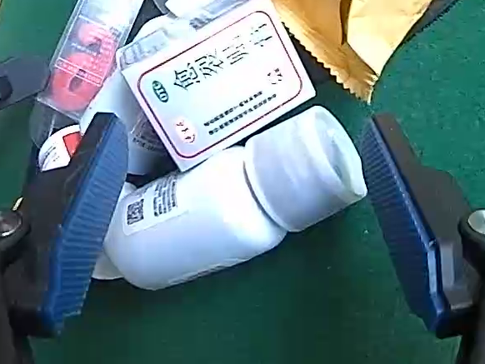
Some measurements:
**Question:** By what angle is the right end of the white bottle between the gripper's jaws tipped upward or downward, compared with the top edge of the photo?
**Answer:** up by 26°

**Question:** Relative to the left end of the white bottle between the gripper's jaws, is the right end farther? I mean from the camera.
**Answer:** no

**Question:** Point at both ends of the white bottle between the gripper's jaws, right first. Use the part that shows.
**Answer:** (352,143) and (107,260)

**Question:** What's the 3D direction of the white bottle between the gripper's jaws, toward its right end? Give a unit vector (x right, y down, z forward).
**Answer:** (0.86, -0.44, -0.27)

